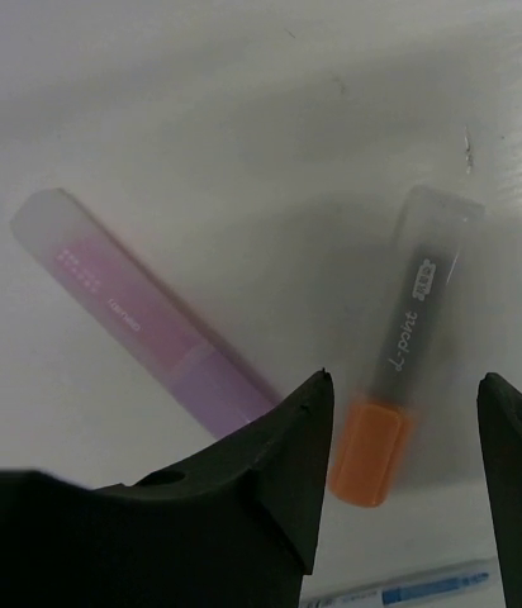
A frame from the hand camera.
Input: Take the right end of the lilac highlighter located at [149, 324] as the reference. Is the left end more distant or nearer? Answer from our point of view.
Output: more distant
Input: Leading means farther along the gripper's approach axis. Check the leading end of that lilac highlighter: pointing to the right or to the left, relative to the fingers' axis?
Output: to the left
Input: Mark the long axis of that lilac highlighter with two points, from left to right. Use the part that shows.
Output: [25, 200] and [253, 428]
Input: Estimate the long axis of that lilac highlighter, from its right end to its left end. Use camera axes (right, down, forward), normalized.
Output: [-0.68, -0.71, 0.17]
